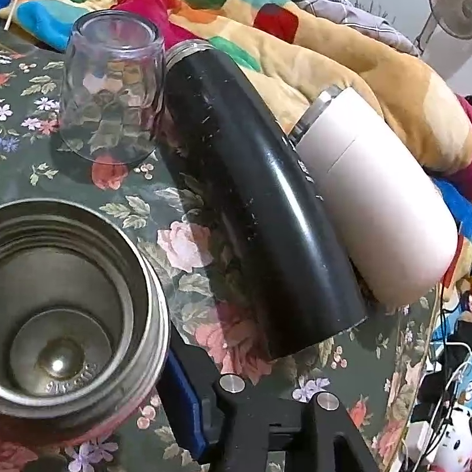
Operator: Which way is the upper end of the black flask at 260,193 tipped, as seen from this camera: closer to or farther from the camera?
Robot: farther
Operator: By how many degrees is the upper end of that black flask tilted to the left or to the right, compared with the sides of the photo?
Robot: 24 deg left
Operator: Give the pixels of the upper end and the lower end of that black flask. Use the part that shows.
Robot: 179,53 and 313,345
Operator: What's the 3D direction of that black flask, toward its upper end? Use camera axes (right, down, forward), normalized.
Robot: x=-0.35, y=-0.88, z=0.31
